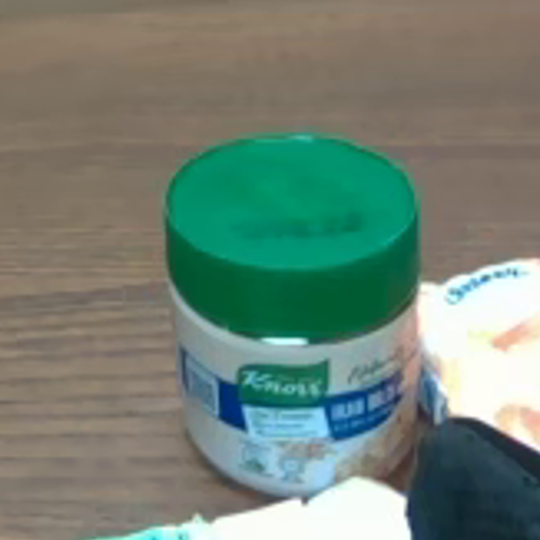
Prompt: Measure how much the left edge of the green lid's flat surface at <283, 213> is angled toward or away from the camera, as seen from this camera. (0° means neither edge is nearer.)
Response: 3° away

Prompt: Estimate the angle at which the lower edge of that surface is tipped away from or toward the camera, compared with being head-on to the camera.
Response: 52° toward

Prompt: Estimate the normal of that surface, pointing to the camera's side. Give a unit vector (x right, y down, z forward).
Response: [-0.03, -0.75, -0.66]

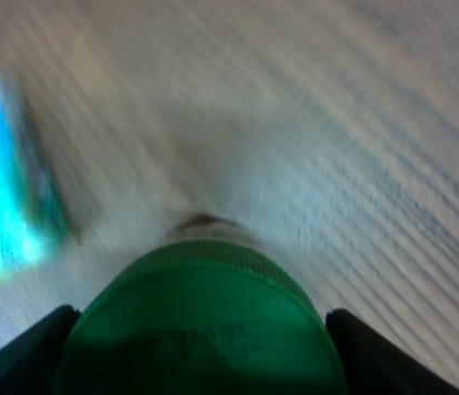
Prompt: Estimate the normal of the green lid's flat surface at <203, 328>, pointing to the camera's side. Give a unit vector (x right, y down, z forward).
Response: [0.05, -0.05, -1.00]

